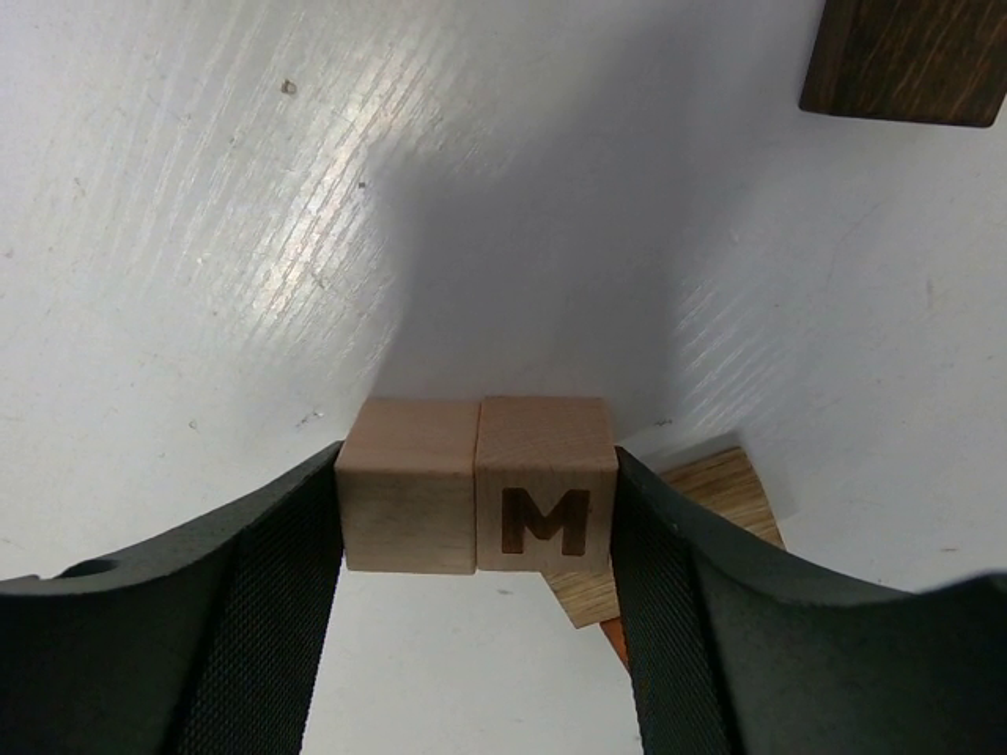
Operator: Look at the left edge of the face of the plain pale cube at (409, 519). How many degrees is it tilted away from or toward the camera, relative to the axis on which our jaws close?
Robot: Away from the camera by 2°.
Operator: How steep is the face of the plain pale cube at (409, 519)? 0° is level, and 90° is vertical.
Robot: 3°.
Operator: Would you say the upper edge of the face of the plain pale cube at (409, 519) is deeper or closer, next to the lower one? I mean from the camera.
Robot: Closer.
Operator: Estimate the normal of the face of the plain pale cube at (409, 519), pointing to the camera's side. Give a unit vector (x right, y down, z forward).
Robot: (-0.05, 0.42, -0.91)
